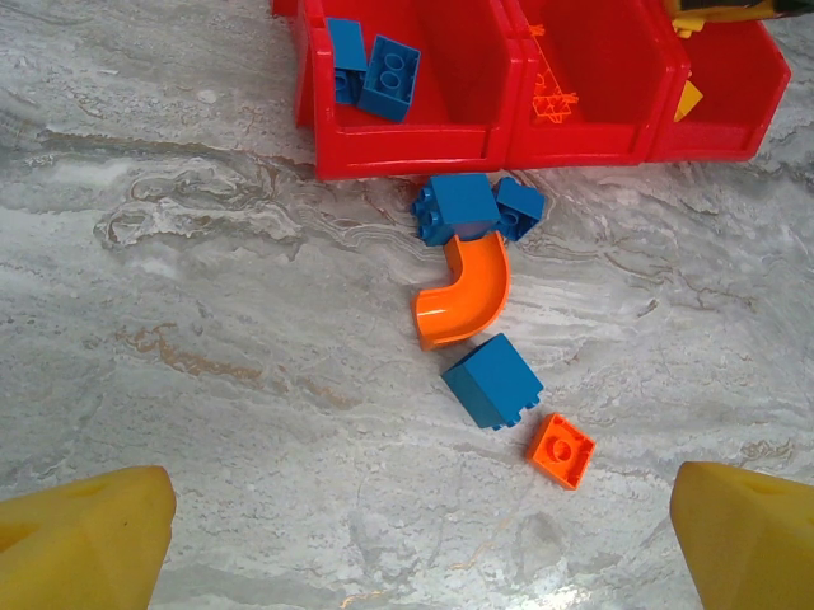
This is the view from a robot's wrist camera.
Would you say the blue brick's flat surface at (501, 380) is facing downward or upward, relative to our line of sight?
Upward.
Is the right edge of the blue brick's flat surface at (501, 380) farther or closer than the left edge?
Farther.
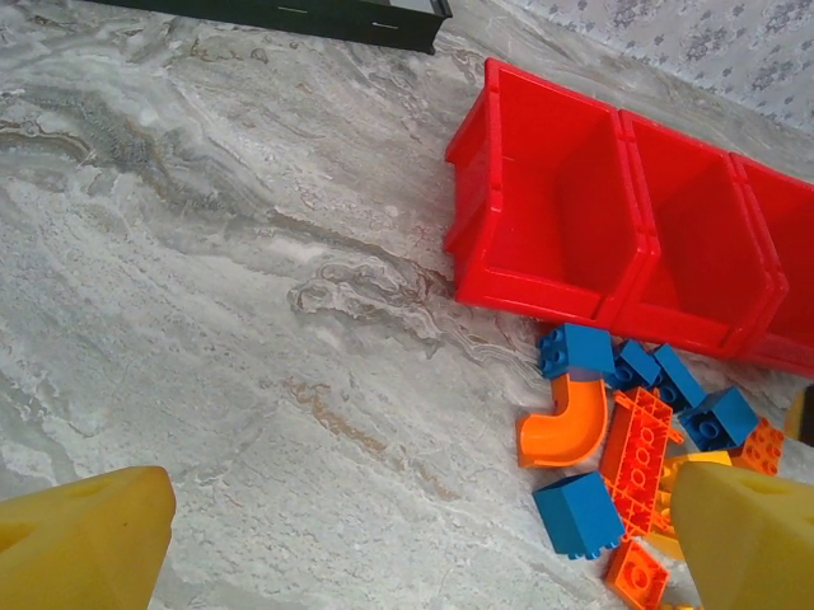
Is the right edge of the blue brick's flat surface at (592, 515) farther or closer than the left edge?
Farther.
